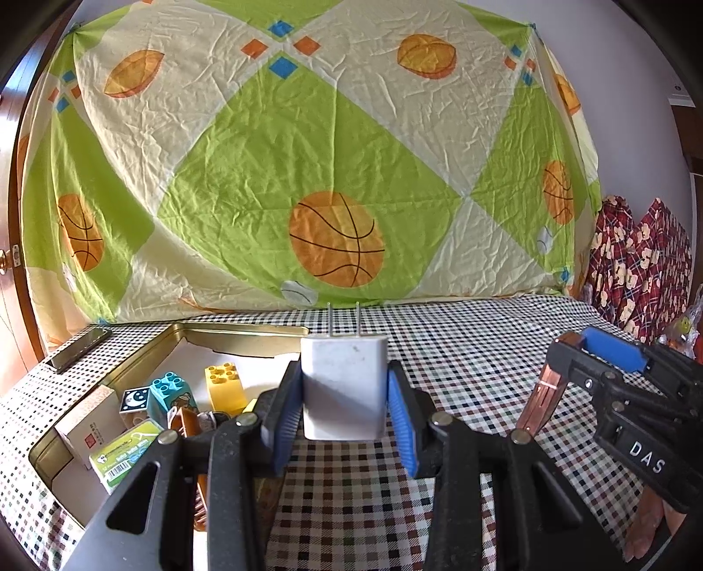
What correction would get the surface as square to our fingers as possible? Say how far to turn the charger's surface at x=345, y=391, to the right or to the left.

Turn it 3 degrees right

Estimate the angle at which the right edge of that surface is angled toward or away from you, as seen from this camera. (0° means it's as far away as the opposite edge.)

2 degrees toward

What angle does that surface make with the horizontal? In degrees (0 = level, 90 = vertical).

71 degrees

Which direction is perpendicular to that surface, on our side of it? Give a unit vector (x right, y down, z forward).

x=-0.01, y=-0.03, z=-1.00

